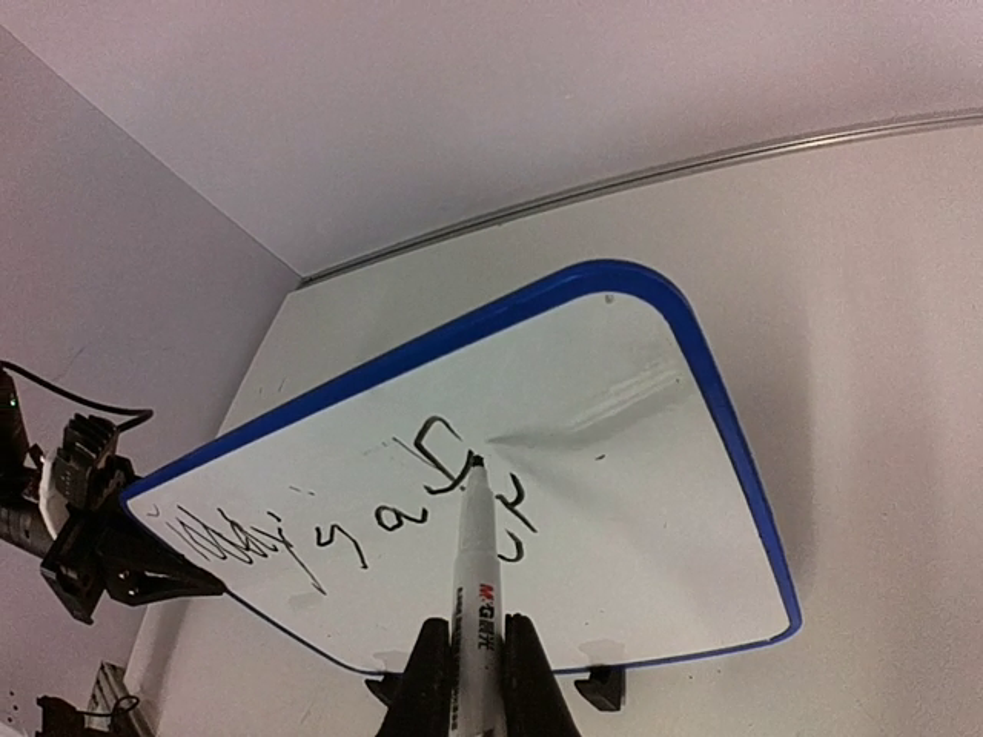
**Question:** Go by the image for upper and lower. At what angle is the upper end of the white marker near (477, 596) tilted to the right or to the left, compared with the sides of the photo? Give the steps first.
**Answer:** Ends: upper (479, 456); lower (475, 736)
Result: 1 deg right

